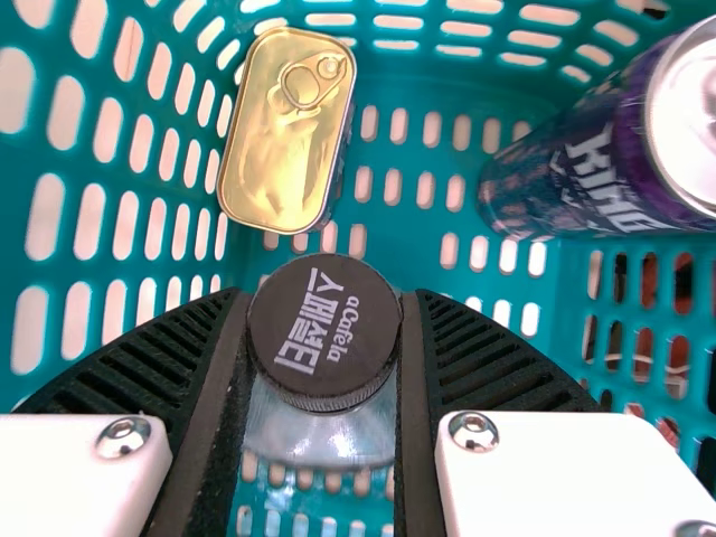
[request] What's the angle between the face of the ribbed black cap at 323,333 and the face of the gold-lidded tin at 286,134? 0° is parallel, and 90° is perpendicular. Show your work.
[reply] Normal (right, down, forward): [0.02, -0.39, -0.92]
Other normal: [-0.04, 0.04, -1.00]
Result: 25°
